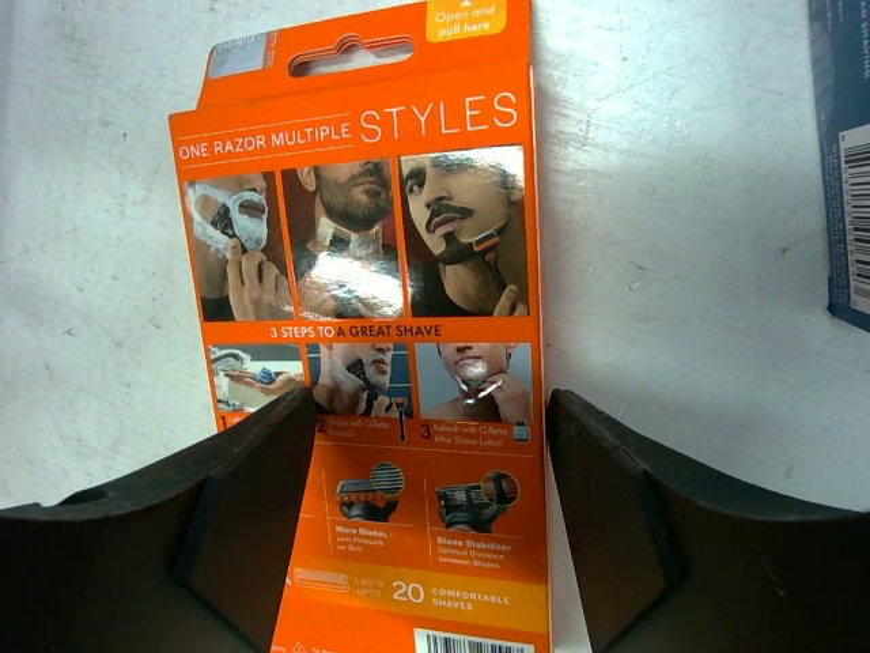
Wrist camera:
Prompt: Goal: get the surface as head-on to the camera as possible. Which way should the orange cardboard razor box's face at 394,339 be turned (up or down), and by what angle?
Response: Turn it up by 13°.

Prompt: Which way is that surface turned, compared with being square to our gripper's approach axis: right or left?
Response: Left.

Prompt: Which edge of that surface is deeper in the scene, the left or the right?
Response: The left edge.

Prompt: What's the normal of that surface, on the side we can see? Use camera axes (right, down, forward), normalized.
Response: x=-0.28, y=0.20, z=-0.94

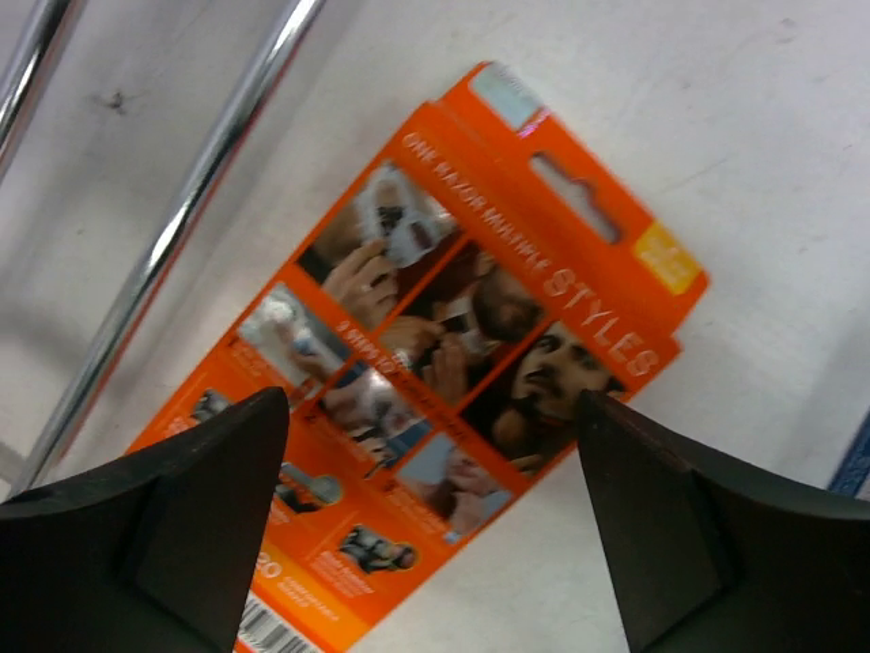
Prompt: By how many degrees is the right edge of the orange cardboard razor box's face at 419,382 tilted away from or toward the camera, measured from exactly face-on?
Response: Toward the camera by 6°.

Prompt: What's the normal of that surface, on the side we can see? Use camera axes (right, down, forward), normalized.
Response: x=-0.08, y=0.18, z=-0.98

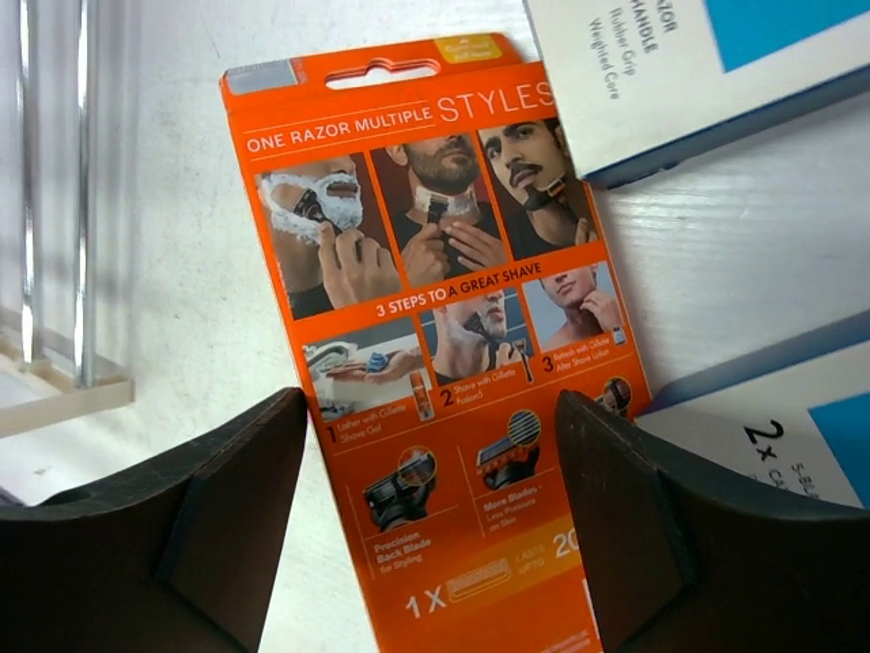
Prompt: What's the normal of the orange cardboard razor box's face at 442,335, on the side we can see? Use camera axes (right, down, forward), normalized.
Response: x=0.21, y=-0.09, z=-0.97

